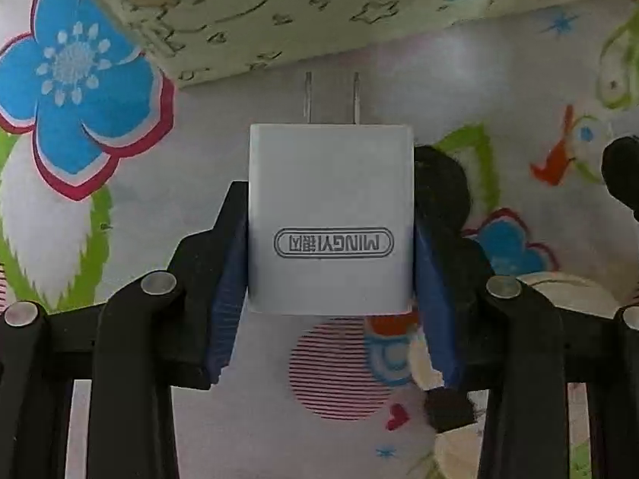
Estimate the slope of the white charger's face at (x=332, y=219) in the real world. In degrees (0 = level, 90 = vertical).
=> 1 degree
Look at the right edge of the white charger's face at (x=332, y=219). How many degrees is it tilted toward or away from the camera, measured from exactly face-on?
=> 0 degrees
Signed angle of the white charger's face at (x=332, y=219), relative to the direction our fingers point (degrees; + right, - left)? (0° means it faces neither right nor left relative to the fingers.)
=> -2
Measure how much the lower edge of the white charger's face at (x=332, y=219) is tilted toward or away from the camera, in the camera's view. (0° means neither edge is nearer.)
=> away by 1 degree
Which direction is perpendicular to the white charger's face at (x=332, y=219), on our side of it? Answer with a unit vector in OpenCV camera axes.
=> x=-0.03, y=0.06, z=-1.00
